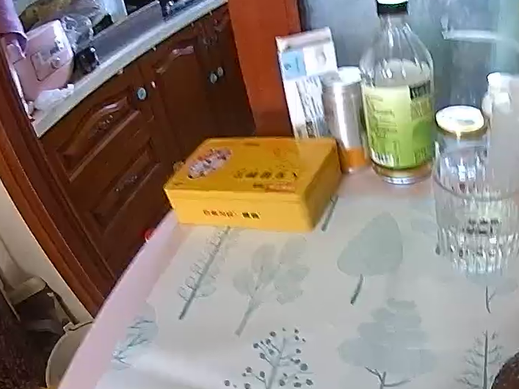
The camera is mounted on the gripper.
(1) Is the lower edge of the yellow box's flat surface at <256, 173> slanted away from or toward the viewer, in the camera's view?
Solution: Toward
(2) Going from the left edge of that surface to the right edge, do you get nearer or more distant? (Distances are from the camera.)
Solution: Nearer
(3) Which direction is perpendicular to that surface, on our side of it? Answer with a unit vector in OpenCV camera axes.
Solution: (-0.28, -0.79, -0.55)
